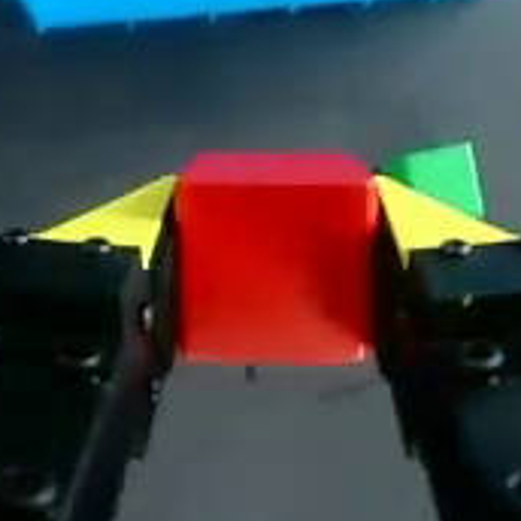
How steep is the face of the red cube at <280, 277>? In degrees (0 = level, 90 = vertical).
24 deg.
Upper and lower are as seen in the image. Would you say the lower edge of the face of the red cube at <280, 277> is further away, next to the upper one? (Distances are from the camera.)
Yep.
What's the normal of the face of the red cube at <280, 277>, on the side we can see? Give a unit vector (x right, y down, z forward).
(-0.02, 0.39, -0.92)
